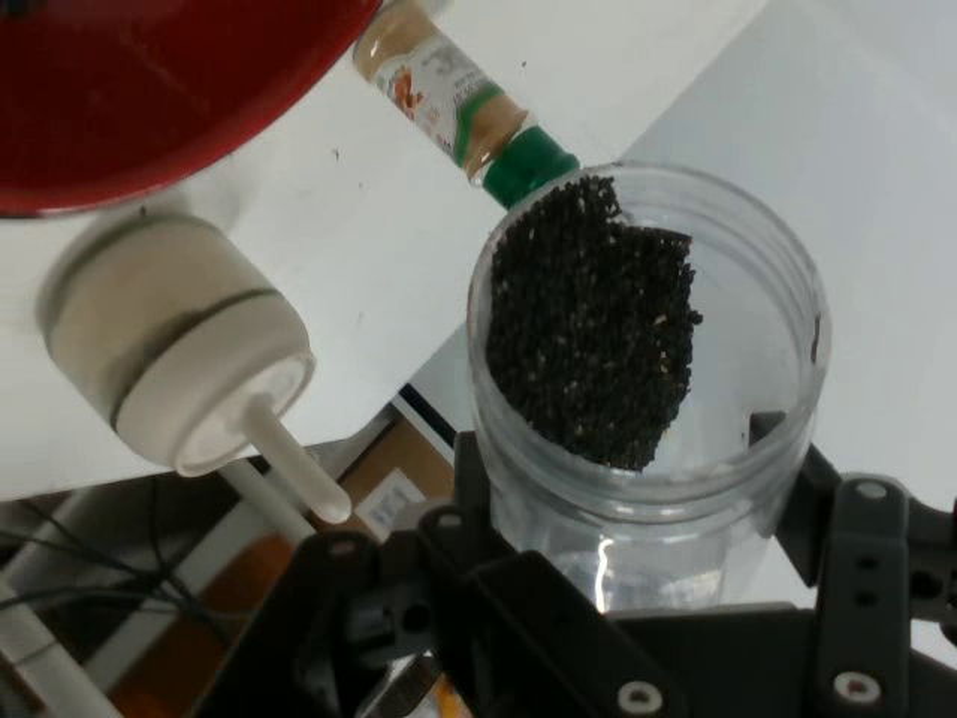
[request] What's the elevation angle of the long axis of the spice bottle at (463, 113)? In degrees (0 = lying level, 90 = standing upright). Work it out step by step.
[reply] Ends: left (369, 24); right (552, 196)
Axis, right to left (right, down, forward): (-0.69, -0.70, 0.19)
Up: (0.69, 0.70, -0.17)
Result: 89°
